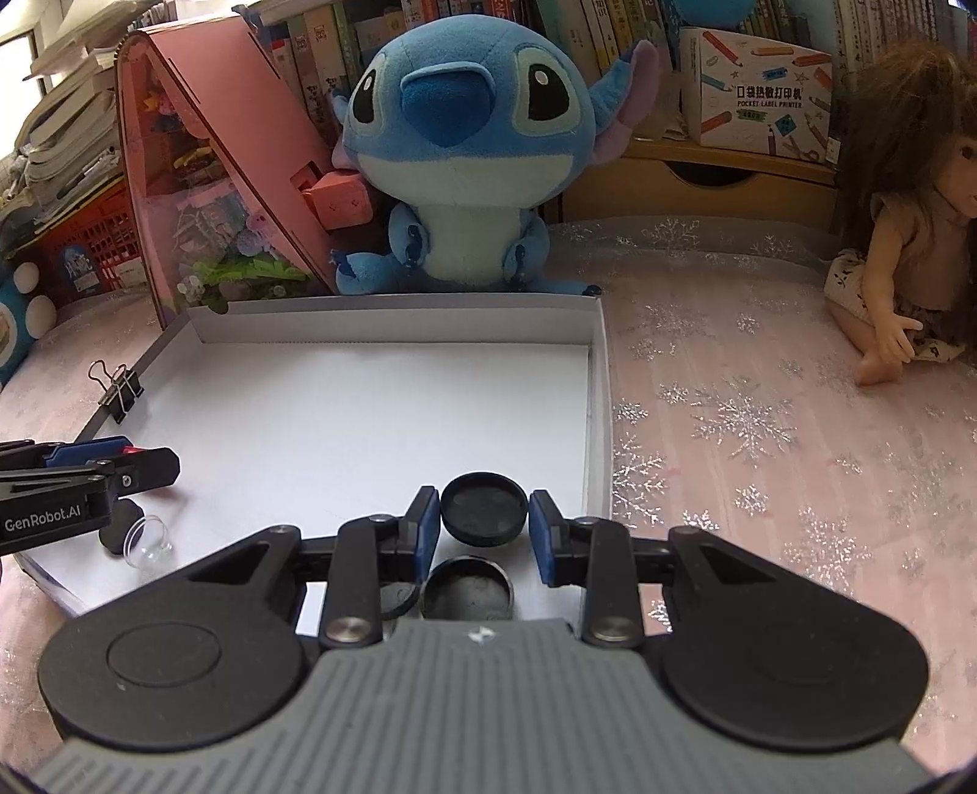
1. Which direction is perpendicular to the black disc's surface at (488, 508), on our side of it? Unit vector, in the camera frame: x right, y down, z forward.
(-0.01, -0.47, -0.88)
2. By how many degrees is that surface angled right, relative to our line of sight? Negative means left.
0
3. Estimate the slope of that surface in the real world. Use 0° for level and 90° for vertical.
16 degrees.
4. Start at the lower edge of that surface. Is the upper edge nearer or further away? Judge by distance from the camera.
Further away.
